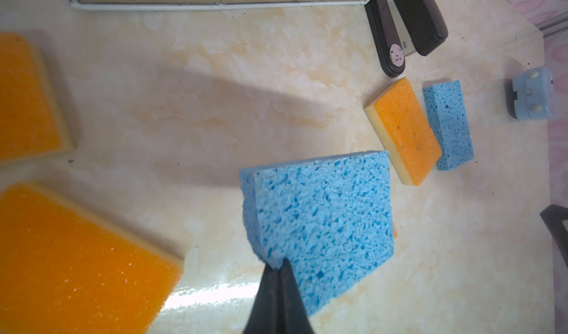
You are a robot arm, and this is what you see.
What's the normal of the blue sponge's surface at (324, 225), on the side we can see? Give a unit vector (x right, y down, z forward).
x=0.53, y=-0.04, z=-0.85
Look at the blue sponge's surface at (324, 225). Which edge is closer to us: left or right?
the left edge
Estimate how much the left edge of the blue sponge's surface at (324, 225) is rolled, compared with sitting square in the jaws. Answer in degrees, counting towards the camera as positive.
29
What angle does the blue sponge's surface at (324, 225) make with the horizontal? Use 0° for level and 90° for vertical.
8 degrees
